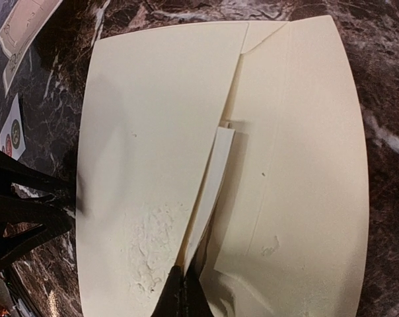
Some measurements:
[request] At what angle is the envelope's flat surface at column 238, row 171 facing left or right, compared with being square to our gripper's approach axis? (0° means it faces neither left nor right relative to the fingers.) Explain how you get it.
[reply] Normal (right, down, forward): x=-0.46, y=0.04, z=-0.89
Fingers: x=-0.07, y=-0.43, z=0.90
Result: Left by 34°.
